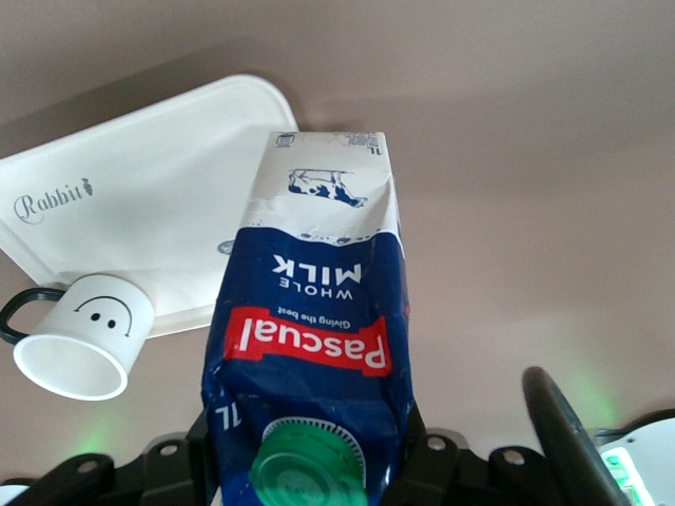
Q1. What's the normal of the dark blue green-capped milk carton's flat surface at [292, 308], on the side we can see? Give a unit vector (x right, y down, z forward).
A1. (0.12, -0.77, -0.63)

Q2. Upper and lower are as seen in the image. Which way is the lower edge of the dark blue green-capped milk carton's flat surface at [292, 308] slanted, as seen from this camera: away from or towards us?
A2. Towards us.

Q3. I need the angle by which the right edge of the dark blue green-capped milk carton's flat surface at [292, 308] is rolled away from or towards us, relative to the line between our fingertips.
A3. 7 degrees away from us.

